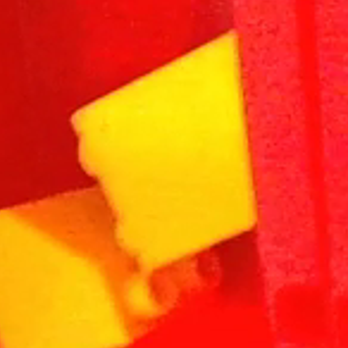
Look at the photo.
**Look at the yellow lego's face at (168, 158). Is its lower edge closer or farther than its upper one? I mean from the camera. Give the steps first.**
Normal (right, down, forward): (-0.59, 0.18, -0.79)
Result: Farther

